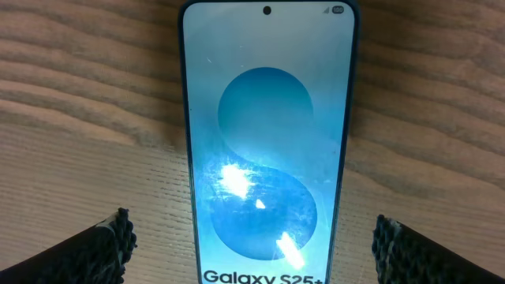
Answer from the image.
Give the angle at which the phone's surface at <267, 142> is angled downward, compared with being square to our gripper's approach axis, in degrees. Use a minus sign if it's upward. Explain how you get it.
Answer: Normal (right, down, forward): x=-0.06, y=0.30, z=-0.95
Fingers: x=0.01, y=-0.44, z=0.90
Result: -8
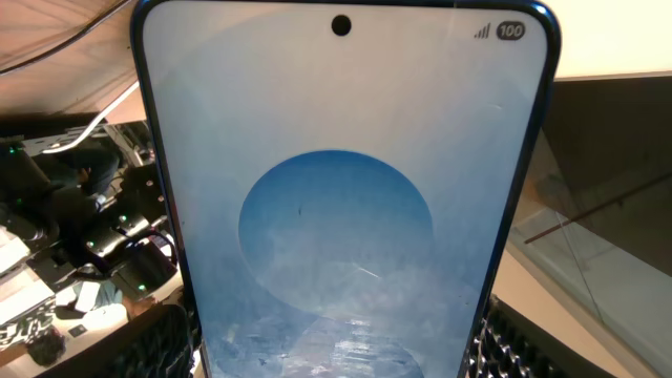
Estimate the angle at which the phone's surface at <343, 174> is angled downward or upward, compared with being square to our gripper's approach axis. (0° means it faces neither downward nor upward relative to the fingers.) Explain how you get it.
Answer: Normal (right, down, forward): x=-0.05, y=0.41, z=-0.91
Fingers: x=0.01, y=-0.44, z=0.90
Result: 2 degrees upward.
